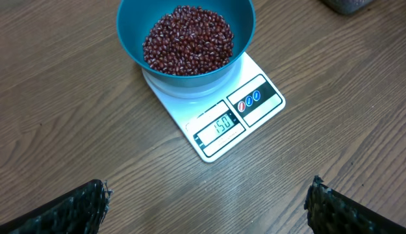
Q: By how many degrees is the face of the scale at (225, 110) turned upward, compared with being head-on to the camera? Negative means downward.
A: 15
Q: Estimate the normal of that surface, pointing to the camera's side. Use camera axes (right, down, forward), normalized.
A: x=0.04, y=-0.23, z=-0.97
